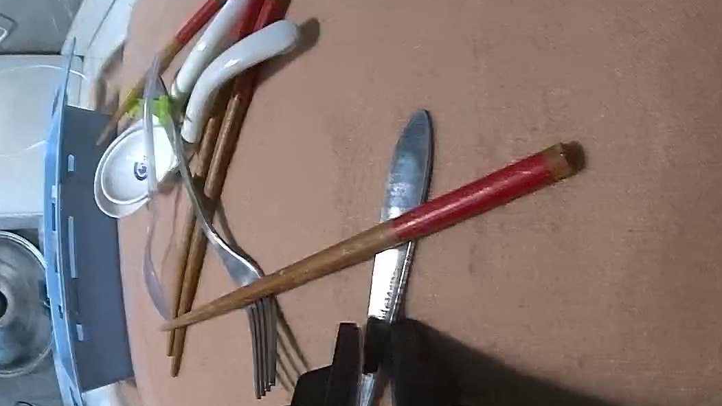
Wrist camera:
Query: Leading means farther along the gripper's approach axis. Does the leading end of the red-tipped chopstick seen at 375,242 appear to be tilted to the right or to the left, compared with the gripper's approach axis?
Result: left
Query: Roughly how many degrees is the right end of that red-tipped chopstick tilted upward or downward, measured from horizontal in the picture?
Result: 23° up
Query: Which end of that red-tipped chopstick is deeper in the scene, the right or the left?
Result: left
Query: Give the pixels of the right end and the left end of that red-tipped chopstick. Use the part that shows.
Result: 583,152 and 165,328
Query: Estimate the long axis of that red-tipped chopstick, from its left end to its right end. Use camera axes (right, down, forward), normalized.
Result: [0.71, -0.36, -0.60]
